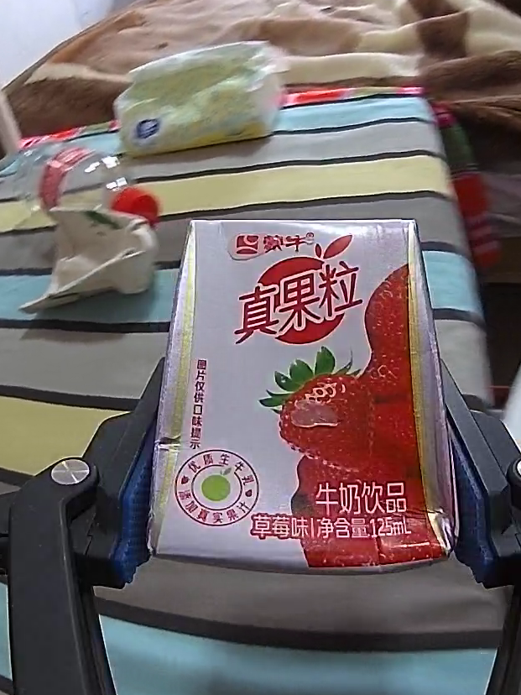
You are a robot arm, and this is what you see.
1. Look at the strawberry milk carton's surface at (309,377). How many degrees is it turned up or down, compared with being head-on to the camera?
18 deg up
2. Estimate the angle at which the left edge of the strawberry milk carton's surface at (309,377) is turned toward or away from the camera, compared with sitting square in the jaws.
4 deg away
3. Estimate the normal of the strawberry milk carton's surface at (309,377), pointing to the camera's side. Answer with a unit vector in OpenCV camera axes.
[-0.12, -0.36, -0.92]
